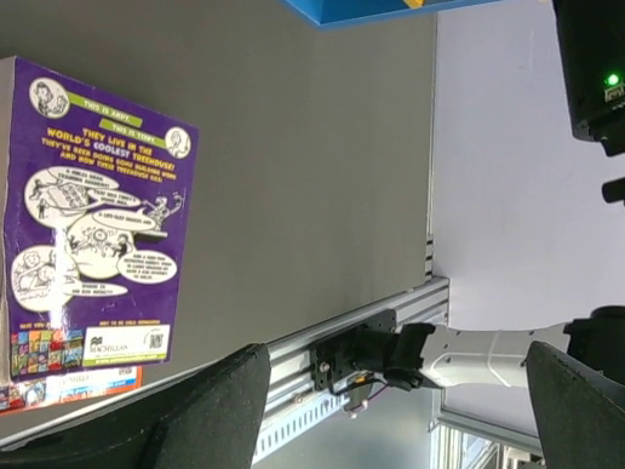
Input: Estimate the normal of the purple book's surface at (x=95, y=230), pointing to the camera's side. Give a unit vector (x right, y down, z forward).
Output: (0.78, 0.07, -0.62)
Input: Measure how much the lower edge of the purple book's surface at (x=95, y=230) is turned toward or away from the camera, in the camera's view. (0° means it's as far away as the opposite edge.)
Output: 4° away from the camera.
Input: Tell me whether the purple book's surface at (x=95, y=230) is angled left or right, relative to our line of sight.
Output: Right.
